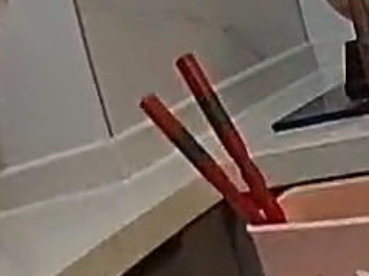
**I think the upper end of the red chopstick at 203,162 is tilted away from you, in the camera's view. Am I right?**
No

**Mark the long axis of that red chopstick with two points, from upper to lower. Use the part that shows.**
144,95 and 262,228

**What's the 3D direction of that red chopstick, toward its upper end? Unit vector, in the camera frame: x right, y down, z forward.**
(-0.67, -0.73, -0.15)

